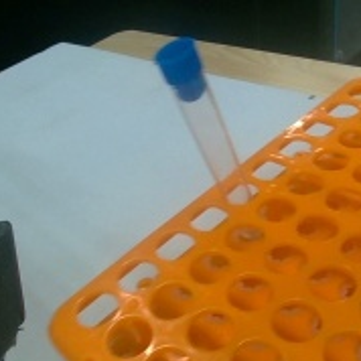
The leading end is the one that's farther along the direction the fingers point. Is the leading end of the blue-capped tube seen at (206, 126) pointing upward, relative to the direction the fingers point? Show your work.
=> Ends: lower (239, 204); upper (170, 42)
Axis, upper to lower (right, down, forward): (0.37, 0.67, 0.64)
Fingers: (0.02, -0.17, 0.99)
Result: Nope.
